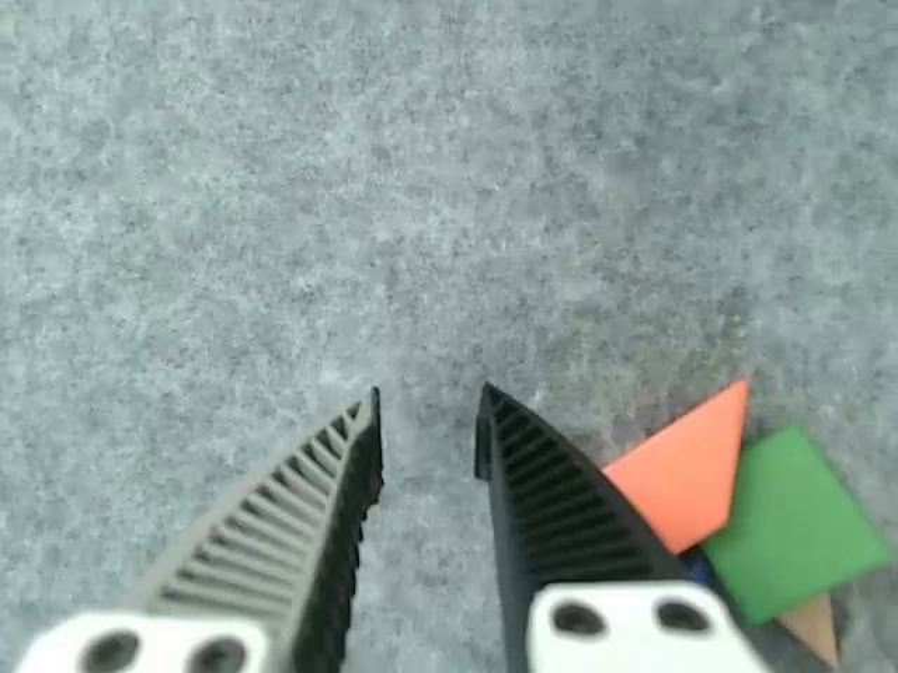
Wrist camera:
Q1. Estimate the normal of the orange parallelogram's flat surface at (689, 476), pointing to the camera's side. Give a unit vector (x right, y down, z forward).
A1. (-0.42, -0.31, -0.86)

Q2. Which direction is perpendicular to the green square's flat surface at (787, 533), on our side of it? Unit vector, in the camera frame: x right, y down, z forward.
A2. (-0.31, -0.31, -0.90)

